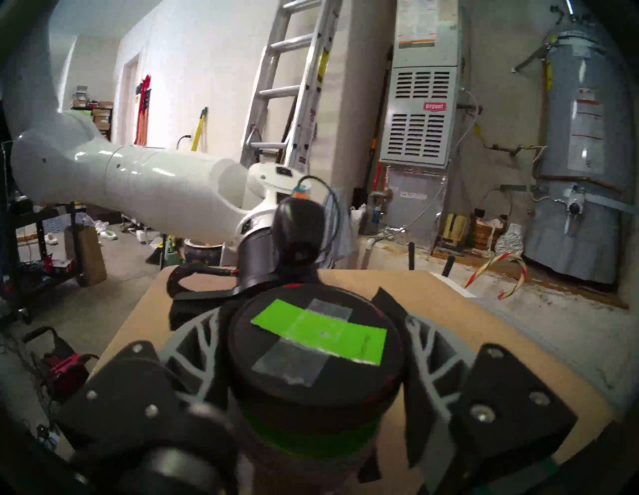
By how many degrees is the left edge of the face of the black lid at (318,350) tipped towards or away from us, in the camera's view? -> Towards us by 6°
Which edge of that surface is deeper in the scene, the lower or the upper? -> The upper edge
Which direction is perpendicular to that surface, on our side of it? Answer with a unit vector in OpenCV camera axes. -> (0.08, -0.91, -0.40)
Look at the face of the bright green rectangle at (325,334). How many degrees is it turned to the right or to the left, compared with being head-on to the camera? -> To the right by 8°
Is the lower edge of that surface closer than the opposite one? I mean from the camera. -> Yes
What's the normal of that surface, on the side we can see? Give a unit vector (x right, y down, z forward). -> (0.08, -0.91, -0.40)
